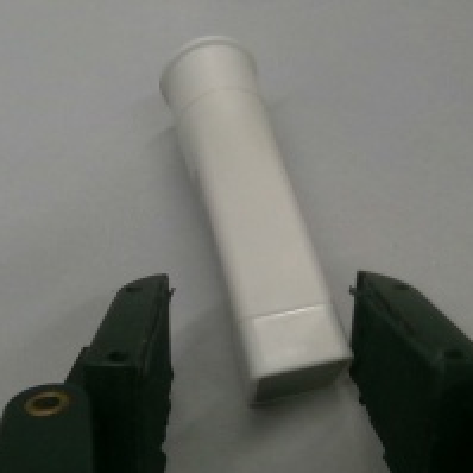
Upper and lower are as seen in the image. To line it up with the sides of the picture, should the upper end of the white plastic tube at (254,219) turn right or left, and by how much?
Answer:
turn it 16° right
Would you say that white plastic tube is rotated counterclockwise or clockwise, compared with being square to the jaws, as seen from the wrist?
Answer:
counterclockwise
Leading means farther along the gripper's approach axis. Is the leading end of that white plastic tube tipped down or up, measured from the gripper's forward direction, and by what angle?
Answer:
44° up
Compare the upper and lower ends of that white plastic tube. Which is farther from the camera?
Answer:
upper
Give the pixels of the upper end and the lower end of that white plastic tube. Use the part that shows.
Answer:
(200,38) and (303,390)
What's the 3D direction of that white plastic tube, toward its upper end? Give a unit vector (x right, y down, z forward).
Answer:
x=-0.22, y=-0.82, z=0.53
